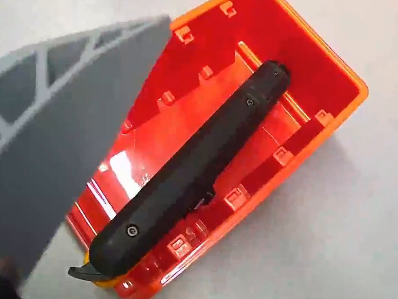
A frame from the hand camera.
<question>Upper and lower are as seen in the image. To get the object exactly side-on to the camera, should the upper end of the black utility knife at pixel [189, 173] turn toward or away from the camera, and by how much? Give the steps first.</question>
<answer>Ends: upper [282, 65]; lower [82, 287]
Axis, lower to upper (right, down, forward): (0.59, -0.63, 0.51)
Result: Turn it 31° toward the camera.</answer>
